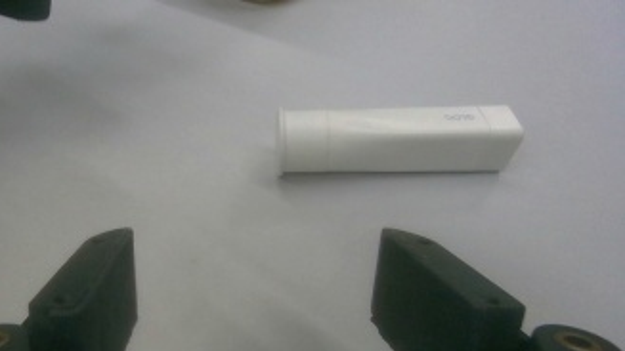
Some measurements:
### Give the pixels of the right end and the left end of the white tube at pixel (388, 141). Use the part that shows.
(521, 141) and (278, 142)

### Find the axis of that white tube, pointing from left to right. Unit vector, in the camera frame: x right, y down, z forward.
[0.98, 0.01, 0.19]

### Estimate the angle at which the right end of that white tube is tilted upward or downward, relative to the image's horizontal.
0°

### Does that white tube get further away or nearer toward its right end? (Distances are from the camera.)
Further away

